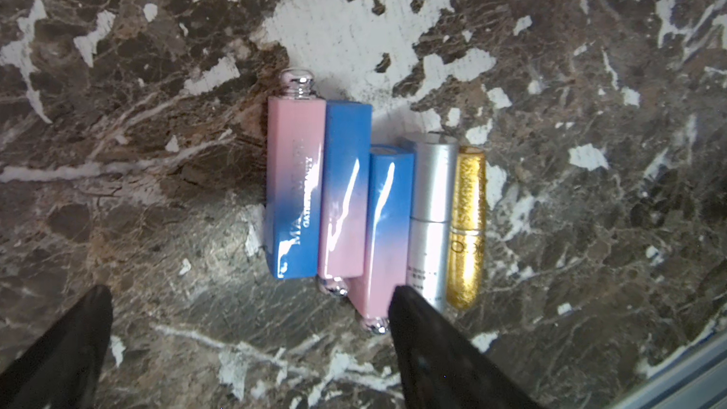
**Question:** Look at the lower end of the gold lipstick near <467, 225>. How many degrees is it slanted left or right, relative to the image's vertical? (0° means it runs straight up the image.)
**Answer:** left by 3°

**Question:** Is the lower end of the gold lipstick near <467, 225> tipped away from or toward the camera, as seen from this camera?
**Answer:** away

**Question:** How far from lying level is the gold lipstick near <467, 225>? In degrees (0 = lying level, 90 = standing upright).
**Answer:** 0°

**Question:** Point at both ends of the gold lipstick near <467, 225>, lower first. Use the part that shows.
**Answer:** <463, 310> and <472, 146>

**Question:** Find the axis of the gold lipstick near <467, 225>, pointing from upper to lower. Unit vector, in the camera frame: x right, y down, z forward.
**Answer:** x=-0.04, y=0.93, z=0.38

